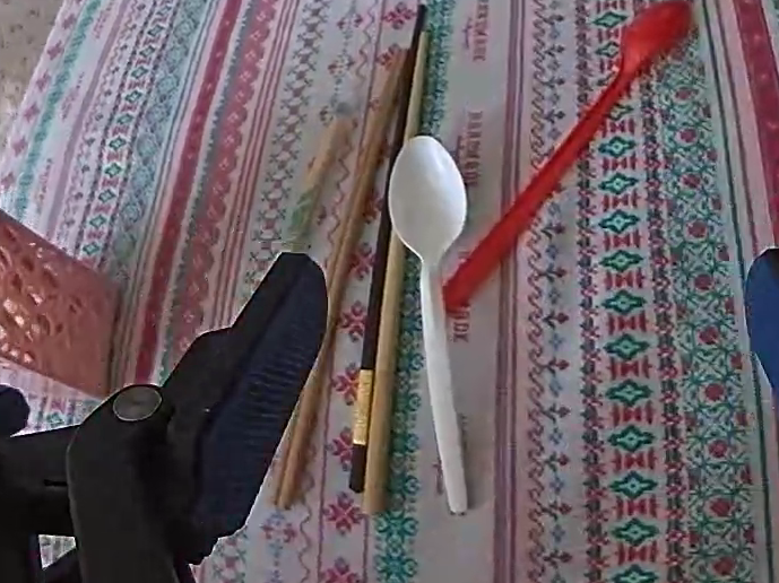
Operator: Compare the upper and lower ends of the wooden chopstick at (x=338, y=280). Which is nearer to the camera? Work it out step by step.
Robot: Ends: upper (x=398, y=50); lower (x=290, y=509)
Axis, lower to upper (right, down, forward): x=0.21, y=-0.95, z=0.23
Result: lower
